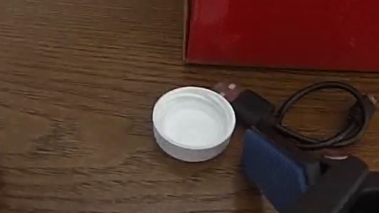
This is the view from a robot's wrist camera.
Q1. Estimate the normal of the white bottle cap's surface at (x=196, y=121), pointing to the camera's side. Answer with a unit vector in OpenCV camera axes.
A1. [0.07, -0.59, -0.80]

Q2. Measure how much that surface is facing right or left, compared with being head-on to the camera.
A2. 6 deg right.

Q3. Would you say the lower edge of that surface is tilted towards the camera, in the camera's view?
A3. Yes.

